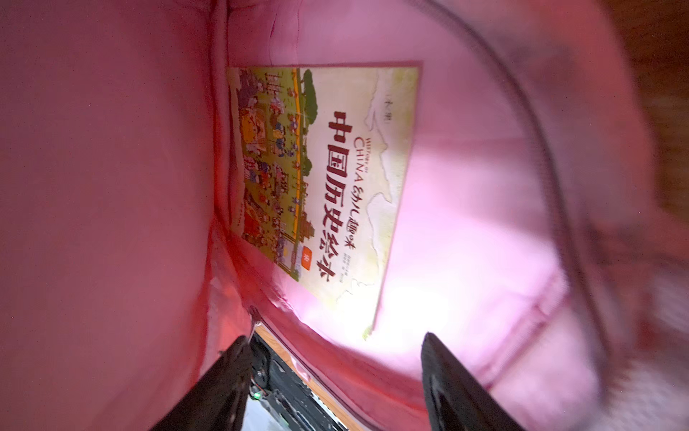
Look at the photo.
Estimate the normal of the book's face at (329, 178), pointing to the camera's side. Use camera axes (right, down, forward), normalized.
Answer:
x=-0.64, y=0.30, z=-0.71
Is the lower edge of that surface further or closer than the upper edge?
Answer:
further
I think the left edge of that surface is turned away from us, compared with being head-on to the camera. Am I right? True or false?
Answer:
true
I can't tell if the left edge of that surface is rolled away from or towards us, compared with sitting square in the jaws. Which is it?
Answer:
away from us
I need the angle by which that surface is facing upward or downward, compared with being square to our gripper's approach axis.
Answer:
4° upward
